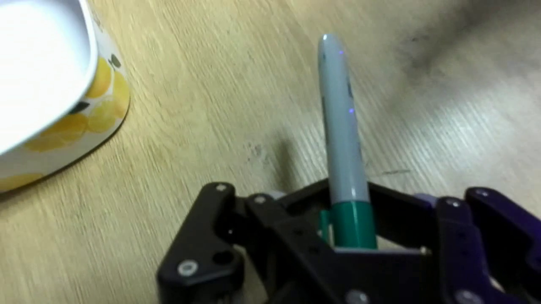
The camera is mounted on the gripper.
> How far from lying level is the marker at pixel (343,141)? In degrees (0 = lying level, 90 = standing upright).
15°.
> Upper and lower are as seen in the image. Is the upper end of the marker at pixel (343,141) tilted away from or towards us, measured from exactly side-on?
Away from us.
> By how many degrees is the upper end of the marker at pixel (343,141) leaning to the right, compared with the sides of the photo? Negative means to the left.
-7
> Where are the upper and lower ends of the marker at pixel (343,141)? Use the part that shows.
(330,33) and (356,249)
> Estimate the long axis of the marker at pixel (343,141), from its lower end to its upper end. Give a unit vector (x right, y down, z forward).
(0.01, -0.87, 0.50)
